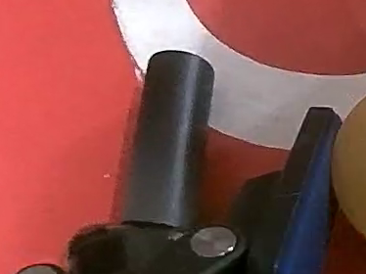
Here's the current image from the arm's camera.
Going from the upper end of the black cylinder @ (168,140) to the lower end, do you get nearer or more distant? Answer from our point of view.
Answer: Nearer.
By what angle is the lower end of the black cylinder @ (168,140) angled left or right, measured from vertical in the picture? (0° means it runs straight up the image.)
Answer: Left by 7°.
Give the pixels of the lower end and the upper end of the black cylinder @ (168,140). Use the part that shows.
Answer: (159,229) and (181,51)
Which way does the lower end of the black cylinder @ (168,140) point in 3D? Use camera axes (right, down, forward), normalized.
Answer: (-0.12, 0.91, -0.40)
